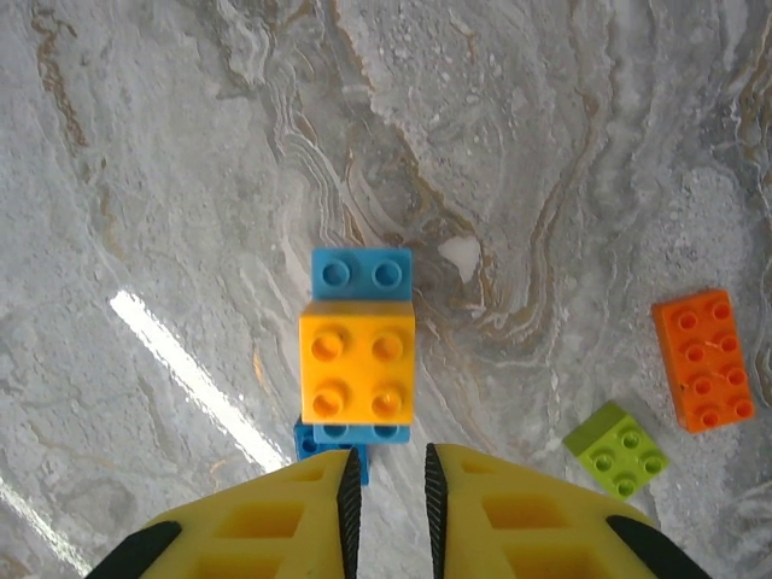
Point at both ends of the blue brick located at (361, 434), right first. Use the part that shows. (409, 434) and (312, 434)
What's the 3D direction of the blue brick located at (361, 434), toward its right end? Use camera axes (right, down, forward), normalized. x=0.99, y=-0.04, z=-0.14
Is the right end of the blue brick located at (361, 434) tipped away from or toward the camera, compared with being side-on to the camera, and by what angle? 11° toward the camera
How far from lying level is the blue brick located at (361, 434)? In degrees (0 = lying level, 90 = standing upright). 7°
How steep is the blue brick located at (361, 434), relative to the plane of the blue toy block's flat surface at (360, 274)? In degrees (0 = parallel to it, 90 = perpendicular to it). 7°
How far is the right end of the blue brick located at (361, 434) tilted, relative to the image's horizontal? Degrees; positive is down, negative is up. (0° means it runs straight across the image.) 0
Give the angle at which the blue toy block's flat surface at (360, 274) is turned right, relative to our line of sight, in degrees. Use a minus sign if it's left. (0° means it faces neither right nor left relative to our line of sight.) -4
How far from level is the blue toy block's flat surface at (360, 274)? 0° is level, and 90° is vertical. 7°
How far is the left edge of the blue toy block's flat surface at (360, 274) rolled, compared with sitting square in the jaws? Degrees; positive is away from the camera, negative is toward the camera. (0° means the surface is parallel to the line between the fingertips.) 1
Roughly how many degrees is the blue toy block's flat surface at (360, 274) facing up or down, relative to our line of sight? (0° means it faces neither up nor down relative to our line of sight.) 3° up
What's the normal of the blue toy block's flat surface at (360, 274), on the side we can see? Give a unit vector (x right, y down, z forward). x=-0.02, y=-0.02, z=-1.00
